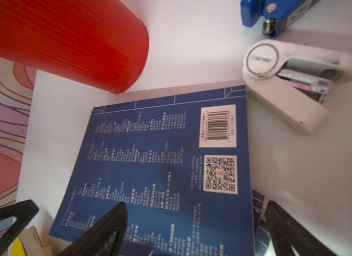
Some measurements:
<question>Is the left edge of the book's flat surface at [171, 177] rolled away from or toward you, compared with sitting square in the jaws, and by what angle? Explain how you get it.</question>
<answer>Normal (right, down, forward): x=-0.48, y=-0.30, z=-0.82
Line between the fingertips: x=0.99, y=0.01, z=-0.15
Result: 21° away</answer>
